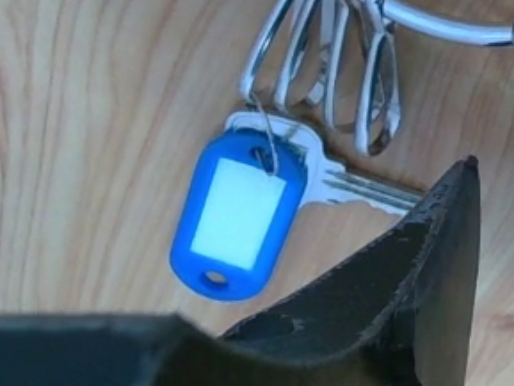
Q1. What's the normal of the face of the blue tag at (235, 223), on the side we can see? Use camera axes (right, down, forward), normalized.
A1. (-0.33, 0.56, -0.76)

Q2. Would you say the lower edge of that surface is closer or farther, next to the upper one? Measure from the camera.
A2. Farther

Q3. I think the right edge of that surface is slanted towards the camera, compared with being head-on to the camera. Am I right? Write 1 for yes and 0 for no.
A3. 1

